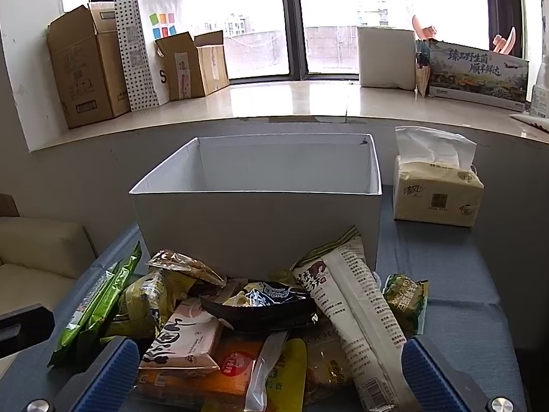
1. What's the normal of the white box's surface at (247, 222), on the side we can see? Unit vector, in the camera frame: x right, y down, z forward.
x=-0.17, y=0.50, z=-0.85
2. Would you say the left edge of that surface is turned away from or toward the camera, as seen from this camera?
Away
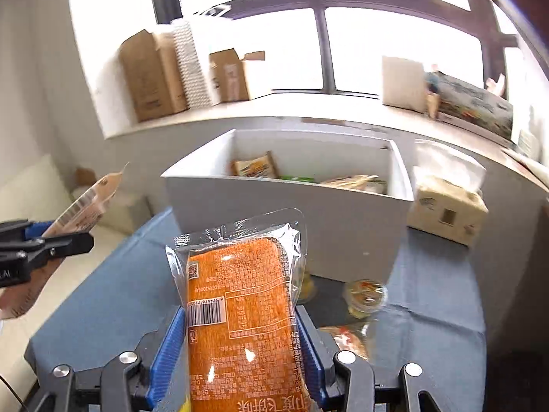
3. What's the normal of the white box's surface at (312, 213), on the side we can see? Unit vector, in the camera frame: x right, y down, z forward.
x=-0.33, y=0.52, z=-0.79
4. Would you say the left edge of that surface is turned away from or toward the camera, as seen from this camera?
Away
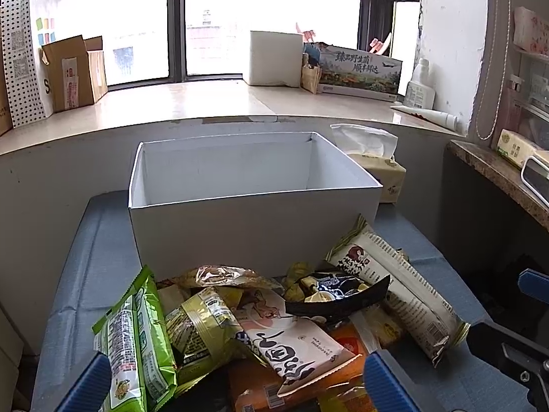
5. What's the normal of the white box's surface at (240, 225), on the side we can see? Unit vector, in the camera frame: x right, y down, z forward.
x=0.33, y=0.50, z=-0.80
